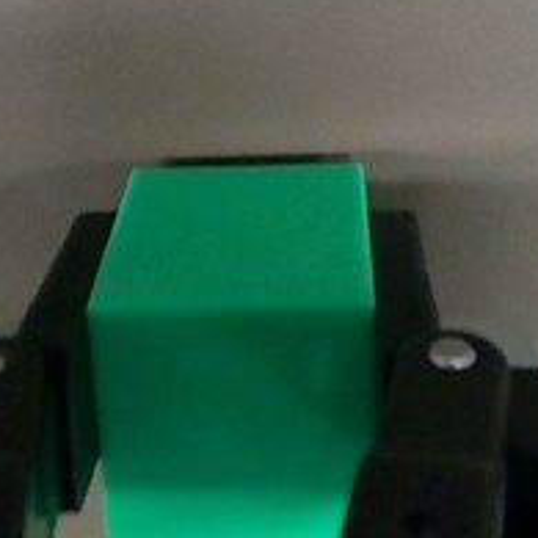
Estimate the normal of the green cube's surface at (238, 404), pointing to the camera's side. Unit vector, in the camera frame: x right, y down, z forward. [-0.05, 0.52, -0.85]
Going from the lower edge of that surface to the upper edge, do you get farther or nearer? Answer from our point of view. nearer
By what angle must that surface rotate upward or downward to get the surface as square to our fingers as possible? turn it upward by 5 degrees
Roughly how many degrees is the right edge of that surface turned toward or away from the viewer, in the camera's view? toward the viewer by 5 degrees
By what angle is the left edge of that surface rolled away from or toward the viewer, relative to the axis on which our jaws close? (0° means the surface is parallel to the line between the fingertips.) away from the viewer by 1 degree
